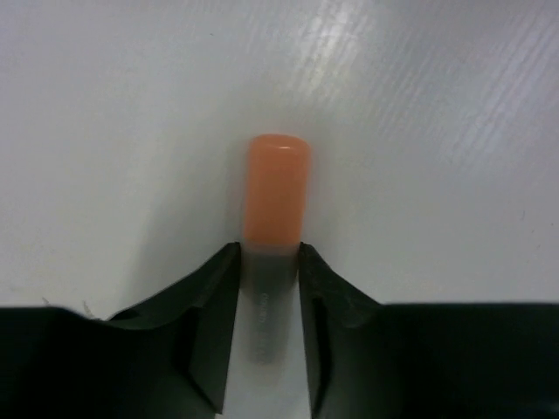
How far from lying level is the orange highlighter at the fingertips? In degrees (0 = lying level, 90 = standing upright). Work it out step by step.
Ends: lower <265, 364>; upper <279, 134>
Axis, upper to lower (right, down, forward): (-0.06, 0.93, 0.36)
Up: (-0.02, 0.25, -0.97)
Result: 7°
